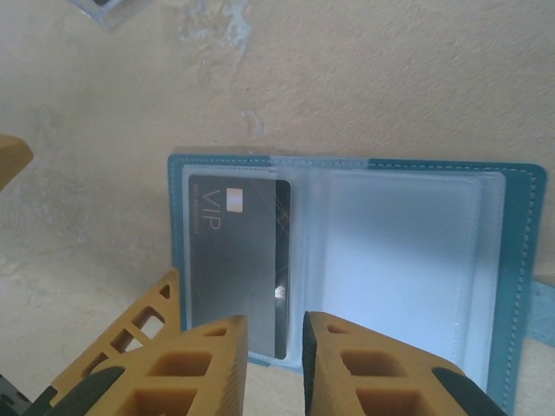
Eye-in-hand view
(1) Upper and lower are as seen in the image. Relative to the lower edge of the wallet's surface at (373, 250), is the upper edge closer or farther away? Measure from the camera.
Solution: Closer
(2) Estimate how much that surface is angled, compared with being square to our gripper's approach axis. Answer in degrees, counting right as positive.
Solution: -25
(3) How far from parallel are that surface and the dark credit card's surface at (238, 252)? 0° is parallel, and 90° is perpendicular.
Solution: 1 deg
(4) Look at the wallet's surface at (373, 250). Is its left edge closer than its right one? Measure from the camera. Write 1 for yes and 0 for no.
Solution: 0
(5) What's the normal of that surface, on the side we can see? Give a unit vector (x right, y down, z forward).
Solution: (-0.41, 0.12, -0.90)
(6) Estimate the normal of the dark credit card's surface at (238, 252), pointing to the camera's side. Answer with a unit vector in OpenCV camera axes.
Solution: (-0.40, 0.14, -0.91)
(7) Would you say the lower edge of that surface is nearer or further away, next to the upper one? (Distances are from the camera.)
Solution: Further away
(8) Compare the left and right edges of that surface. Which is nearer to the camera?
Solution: The right edge
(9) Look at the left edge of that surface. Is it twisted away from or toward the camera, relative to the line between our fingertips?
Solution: Away from the camera
